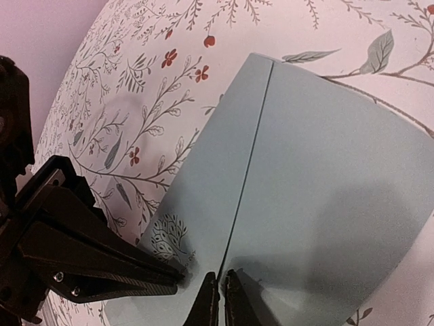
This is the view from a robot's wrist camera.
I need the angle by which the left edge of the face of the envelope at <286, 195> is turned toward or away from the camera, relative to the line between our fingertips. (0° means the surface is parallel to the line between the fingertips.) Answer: 35 deg away
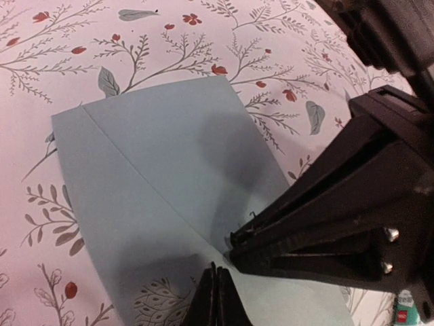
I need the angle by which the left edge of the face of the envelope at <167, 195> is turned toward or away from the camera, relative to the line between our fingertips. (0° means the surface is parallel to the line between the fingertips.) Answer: 18 deg toward
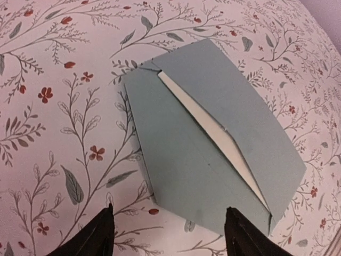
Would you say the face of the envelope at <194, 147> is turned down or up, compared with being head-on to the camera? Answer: up
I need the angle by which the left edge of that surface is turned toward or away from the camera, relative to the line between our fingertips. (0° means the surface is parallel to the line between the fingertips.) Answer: 14 deg toward
